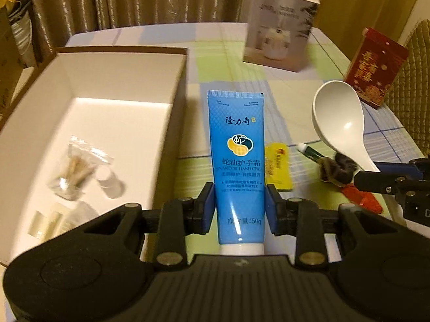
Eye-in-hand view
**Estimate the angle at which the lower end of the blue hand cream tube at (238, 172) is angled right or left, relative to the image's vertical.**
3 degrees right

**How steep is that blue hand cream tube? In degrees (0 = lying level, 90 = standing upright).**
25 degrees

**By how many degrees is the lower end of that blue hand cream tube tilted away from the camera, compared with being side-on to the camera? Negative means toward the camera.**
-6

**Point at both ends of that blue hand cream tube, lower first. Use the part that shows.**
(243, 255) and (234, 89)

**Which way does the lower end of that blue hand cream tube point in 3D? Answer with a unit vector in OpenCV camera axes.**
[0.03, 0.99, -0.14]

